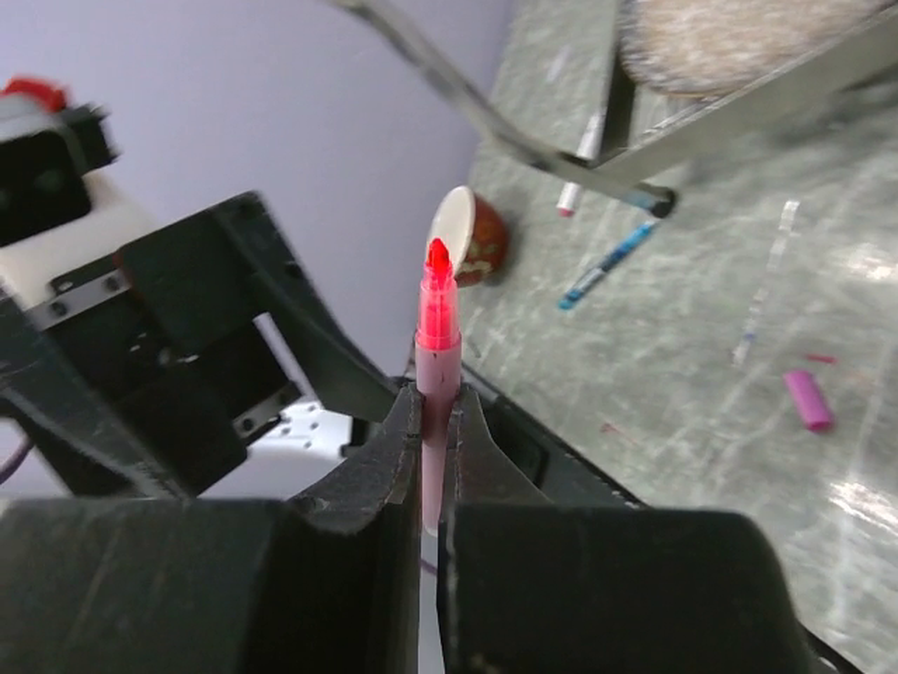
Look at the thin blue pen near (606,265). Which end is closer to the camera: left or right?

The right end.

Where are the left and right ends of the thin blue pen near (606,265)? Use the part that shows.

(559,307) and (656,220)

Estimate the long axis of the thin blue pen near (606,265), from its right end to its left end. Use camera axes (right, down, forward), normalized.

[-0.43, 0.48, 0.76]

